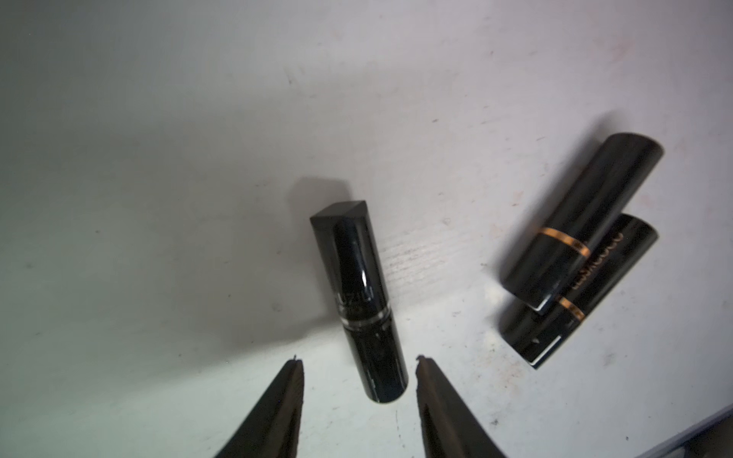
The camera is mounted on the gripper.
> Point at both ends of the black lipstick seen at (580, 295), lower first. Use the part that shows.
(522, 356) and (648, 223)
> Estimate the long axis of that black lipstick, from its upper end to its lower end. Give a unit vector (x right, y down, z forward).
[-0.66, 0.75, 0.09]
